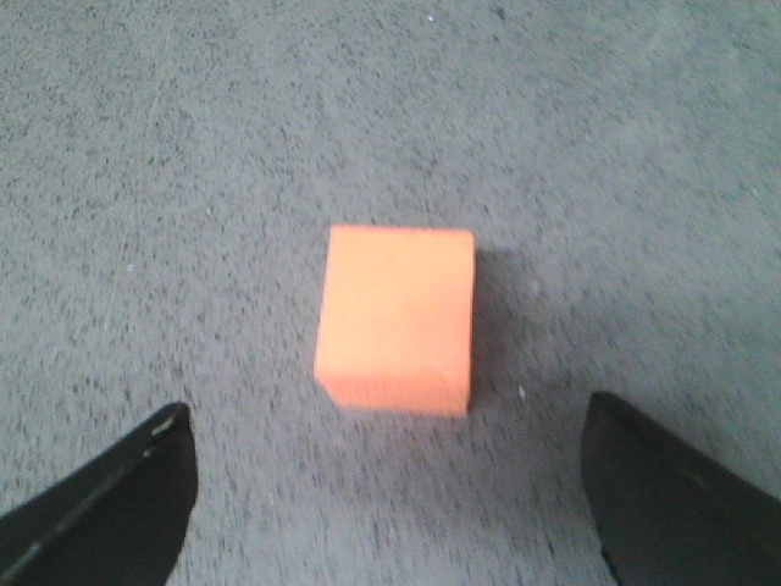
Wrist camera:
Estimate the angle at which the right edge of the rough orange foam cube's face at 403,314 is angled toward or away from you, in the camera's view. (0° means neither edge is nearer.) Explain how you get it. Normal (right, down, forward): [-0.06, -0.36, -0.93]
Result: Toward me by 3 degrees.
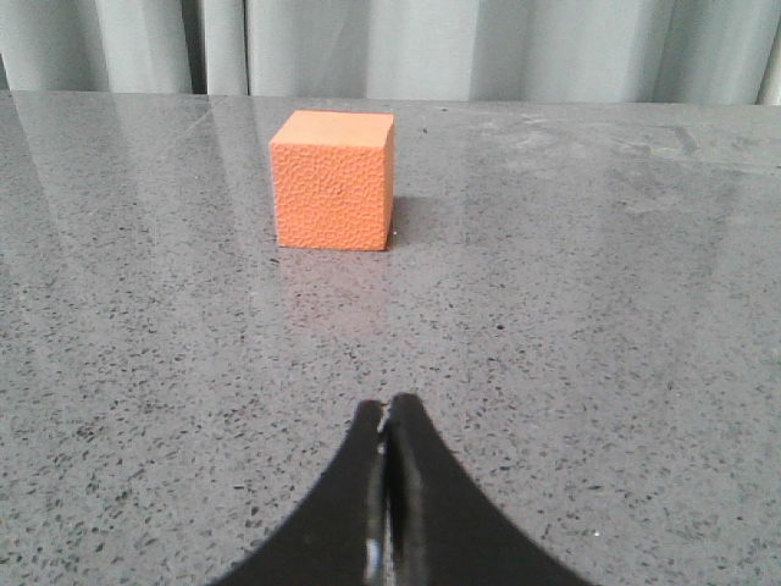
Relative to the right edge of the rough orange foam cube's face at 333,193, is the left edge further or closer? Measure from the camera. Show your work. Normal (right, down, forward): [-0.08, 0.51, -0.86]
Result: Further.
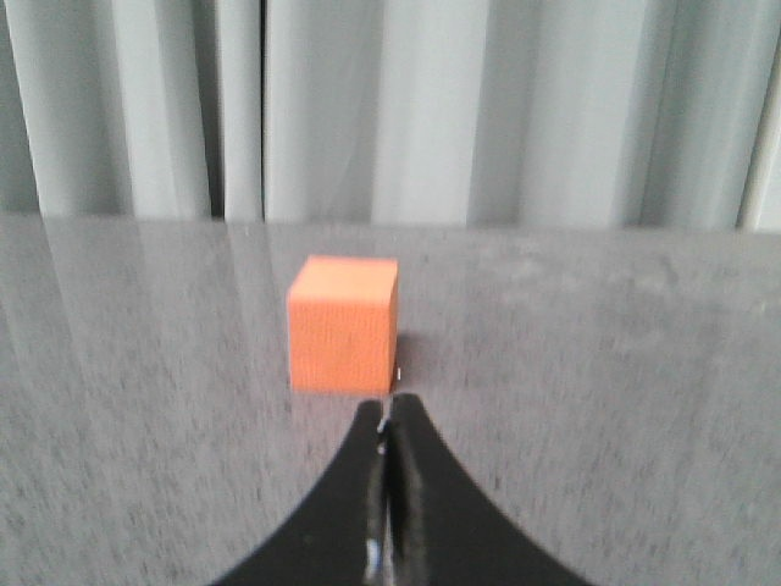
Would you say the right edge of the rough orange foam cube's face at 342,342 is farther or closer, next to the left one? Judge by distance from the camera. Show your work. Normal (right, down, forward): [-0.07, 0.37, -0.93]
Result: Closer.
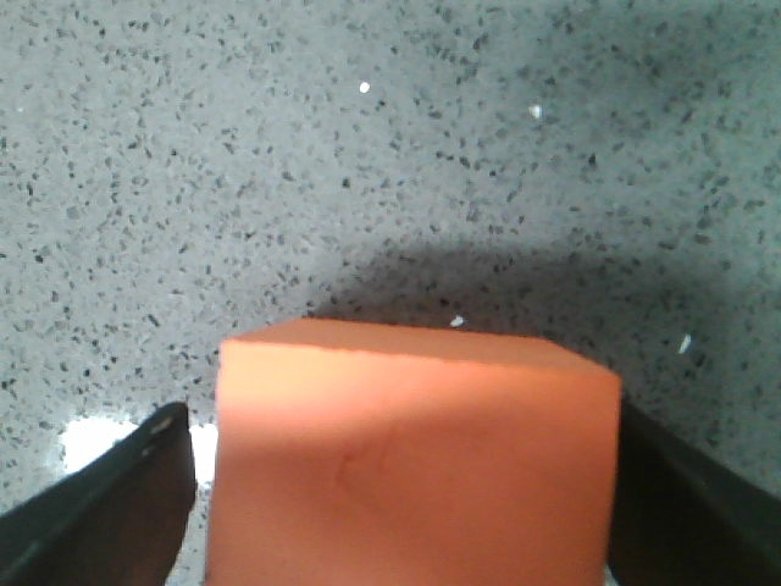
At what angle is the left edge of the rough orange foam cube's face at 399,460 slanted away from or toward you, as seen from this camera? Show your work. Normal (right, down, forward): [-0.05, 0.01, -1.00]
Result: Away from me by 2 degrees.
